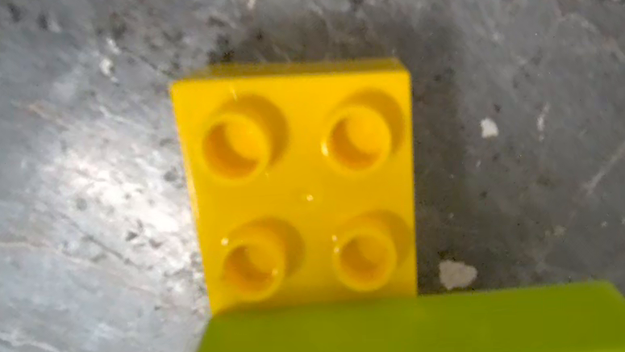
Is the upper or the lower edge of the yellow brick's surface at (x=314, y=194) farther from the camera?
lower
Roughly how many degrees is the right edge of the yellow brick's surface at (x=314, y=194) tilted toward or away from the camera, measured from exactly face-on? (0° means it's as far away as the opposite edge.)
0 degrees
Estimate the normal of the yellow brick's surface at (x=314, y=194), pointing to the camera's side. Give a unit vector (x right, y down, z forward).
x=0.00, y=0.29, z=-0.96
